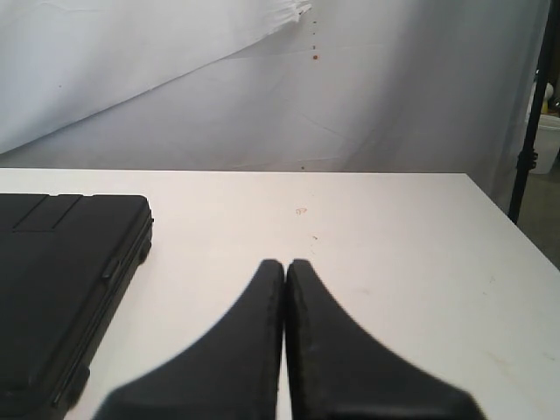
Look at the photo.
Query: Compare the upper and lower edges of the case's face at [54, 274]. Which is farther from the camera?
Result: the upper edge
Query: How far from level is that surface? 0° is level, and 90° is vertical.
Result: 3°
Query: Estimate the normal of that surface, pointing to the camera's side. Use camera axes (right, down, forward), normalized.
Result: (0.05, -0.89, -0.46)
